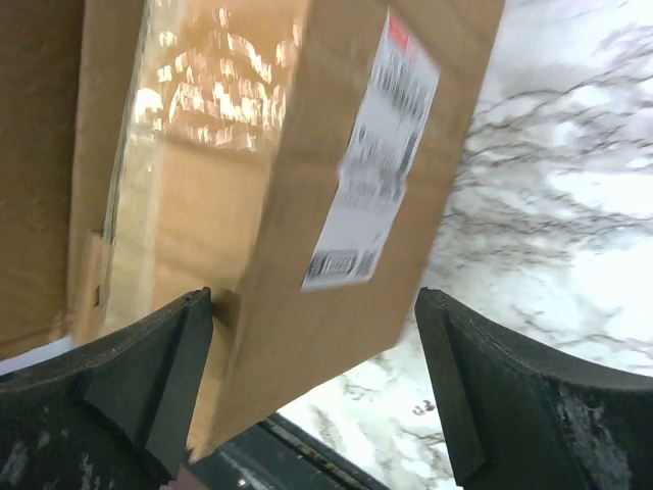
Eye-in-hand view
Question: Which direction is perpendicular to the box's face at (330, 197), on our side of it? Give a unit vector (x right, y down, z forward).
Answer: x=0.78, y=0.37, z=-0.51

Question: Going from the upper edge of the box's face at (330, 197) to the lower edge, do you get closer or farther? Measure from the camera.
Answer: farther

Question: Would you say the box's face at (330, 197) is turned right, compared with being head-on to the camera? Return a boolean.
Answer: true

